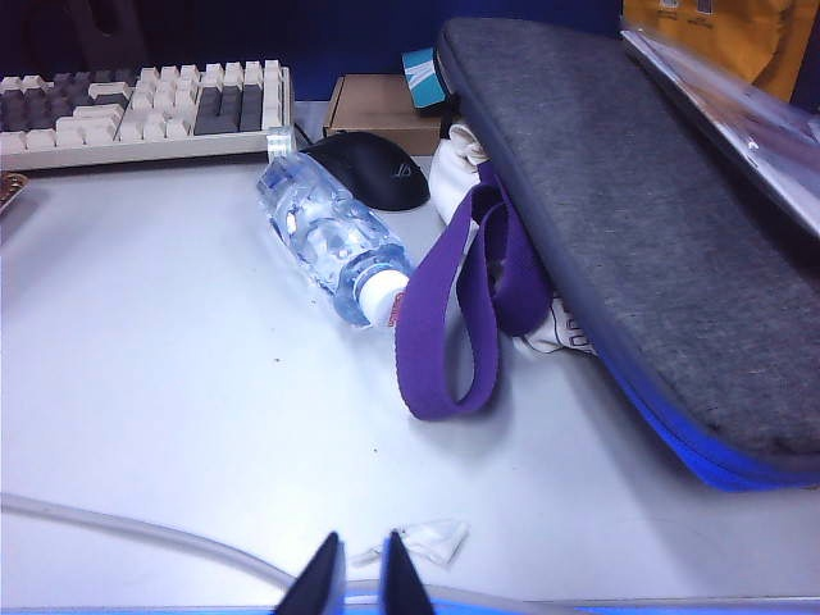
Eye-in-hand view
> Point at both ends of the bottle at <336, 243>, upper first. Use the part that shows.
<271, 160> and <397, 321>
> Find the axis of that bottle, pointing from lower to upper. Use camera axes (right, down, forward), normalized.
(-0.50, -0.61, 0.61)
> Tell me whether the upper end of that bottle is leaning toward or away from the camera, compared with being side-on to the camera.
Away from the camera.
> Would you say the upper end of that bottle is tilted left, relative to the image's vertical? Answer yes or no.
Yes.
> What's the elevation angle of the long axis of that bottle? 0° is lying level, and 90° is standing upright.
7°.
